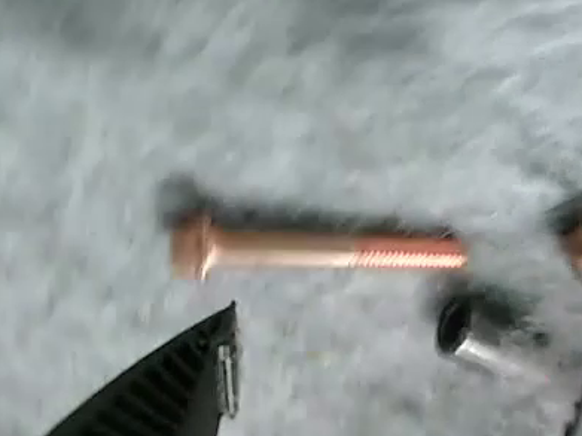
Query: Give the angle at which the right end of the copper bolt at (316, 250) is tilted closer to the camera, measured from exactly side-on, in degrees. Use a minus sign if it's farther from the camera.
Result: -8
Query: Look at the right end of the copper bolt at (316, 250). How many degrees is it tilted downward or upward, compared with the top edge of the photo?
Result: 2 deg down
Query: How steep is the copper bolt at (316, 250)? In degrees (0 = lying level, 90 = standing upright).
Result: 3 deg
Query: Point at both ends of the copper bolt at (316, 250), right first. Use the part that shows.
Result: (466, 255) and (172, 246)
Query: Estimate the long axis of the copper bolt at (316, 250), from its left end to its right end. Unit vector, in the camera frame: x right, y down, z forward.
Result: [0.99, 0.03, 0.10]
